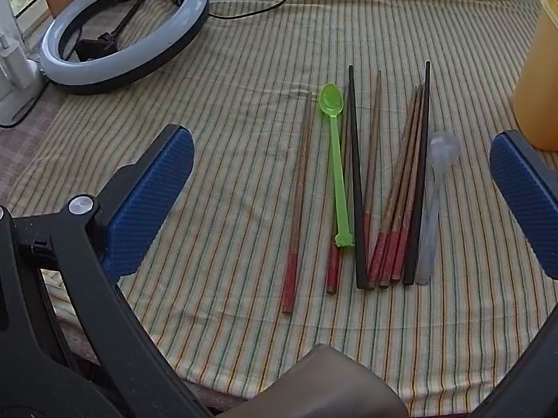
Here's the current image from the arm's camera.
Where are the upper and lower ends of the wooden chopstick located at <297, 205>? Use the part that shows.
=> <309, 95> and <287, 313>
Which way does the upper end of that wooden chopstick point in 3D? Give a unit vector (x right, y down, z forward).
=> x=0.13, y=-0.89, z=0.44
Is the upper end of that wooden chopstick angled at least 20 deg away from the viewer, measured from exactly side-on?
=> Yep
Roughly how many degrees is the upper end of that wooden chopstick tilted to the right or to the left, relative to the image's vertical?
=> 6 deg to the right
